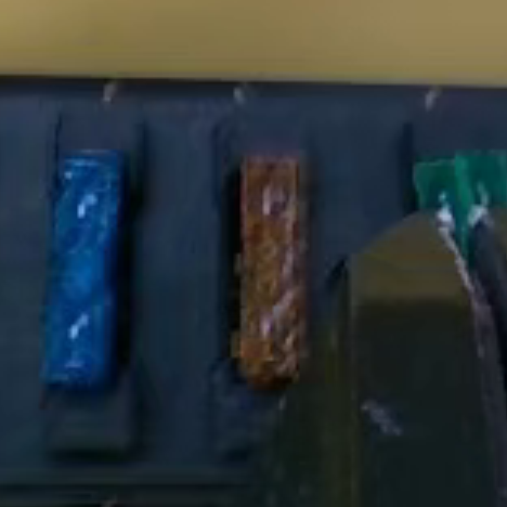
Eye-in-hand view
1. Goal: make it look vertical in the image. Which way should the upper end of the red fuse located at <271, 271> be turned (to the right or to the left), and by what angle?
Turn it to the left by 1 degree
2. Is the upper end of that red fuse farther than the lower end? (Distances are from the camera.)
Yes
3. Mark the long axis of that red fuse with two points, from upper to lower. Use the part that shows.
<274, 157> and <268, 388>
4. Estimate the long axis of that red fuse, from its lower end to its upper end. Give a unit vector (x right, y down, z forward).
x=0.03, y=-0.98, z=0.19
